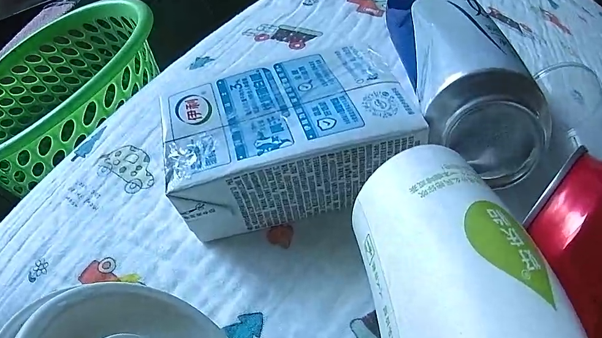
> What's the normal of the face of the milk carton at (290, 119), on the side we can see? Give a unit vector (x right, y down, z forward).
x=-0.14, y=-0.64, z=-0.76
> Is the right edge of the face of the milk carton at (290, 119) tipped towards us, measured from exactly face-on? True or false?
true
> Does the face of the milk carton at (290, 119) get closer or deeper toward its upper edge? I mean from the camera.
deeper
